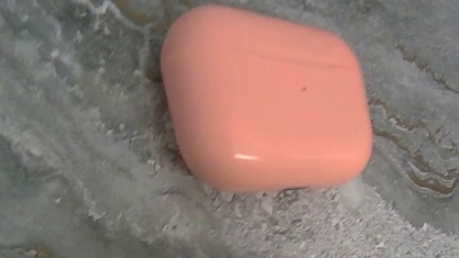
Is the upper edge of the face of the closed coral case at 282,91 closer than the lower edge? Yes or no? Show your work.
Normal (right, down, forward): (0.47, -0.27, -0.84)
Result: No.
